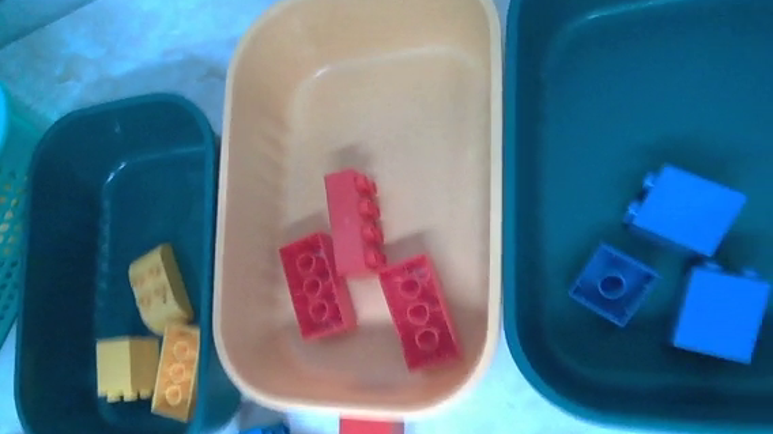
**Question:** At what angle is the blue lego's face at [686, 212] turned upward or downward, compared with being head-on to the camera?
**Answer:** up by 11 deg

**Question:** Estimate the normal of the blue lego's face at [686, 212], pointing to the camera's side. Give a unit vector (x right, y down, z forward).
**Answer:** x=-0.30, y=-0.20, z=-0.93

